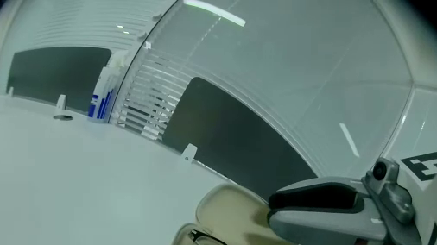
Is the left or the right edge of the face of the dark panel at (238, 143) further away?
Right
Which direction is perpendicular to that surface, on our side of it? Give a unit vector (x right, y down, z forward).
(0.11, -0.03, -0.99)
